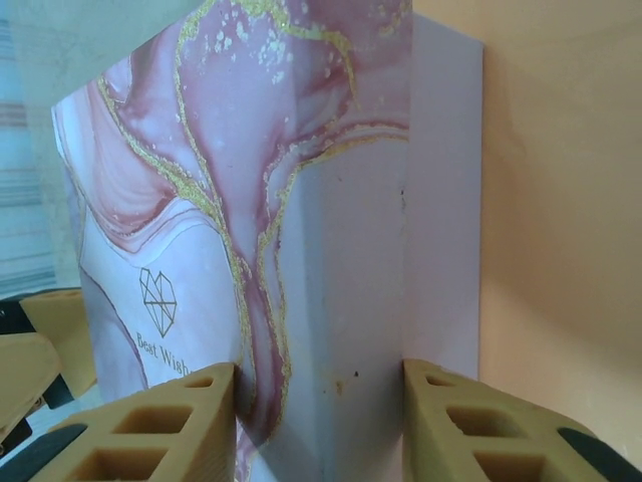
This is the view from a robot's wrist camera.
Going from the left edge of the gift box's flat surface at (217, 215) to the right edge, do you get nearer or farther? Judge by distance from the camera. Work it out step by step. Normal (right, down, forward): (-0.69, 0.19, -0.70)
Result: nearer
